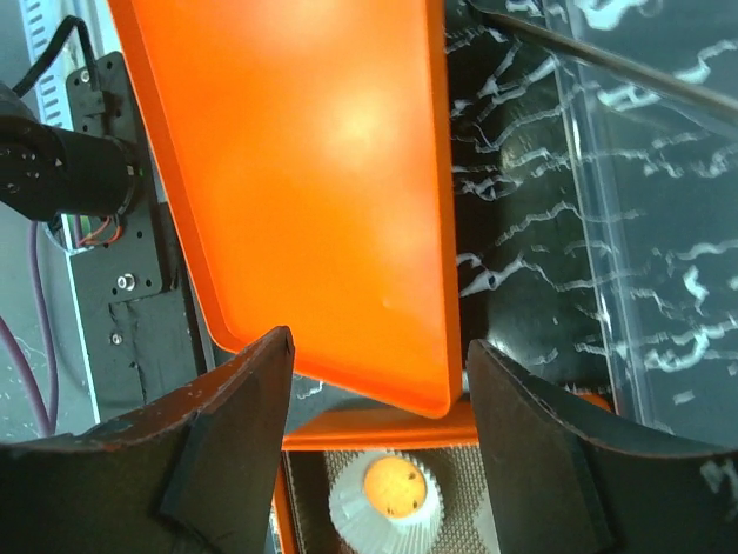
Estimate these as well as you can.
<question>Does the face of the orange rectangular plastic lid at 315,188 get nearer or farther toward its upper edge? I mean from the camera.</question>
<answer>nearer</answer>
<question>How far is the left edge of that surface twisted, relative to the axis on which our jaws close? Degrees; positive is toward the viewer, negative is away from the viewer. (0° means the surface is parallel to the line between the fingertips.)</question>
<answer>-33</answer>
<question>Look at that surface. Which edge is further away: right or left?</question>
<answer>the left edge</answer>
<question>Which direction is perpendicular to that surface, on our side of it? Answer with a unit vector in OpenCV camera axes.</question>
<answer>x=-0.57, y=0.31, z=-0.76</answer>
